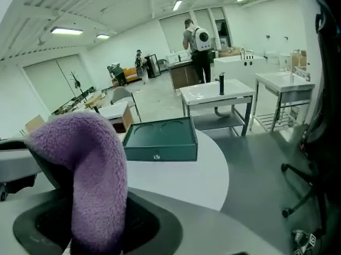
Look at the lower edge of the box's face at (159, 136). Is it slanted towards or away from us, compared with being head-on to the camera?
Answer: Towards.
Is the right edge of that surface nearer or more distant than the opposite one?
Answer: Nearer.
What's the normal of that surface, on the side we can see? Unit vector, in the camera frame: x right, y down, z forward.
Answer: x=-0.14, y=-0.76, z=-0.63
